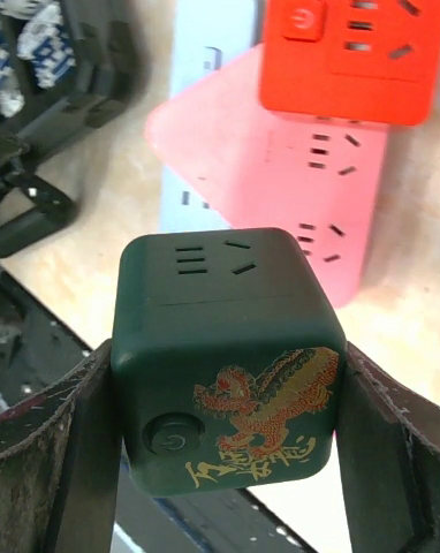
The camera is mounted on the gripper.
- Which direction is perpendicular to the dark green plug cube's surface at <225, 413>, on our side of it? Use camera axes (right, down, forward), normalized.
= (0.11, 0.47, -0.88)
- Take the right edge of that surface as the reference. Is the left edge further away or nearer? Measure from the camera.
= nearer
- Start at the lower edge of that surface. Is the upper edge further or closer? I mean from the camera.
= closer
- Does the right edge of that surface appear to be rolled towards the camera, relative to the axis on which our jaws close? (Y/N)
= N
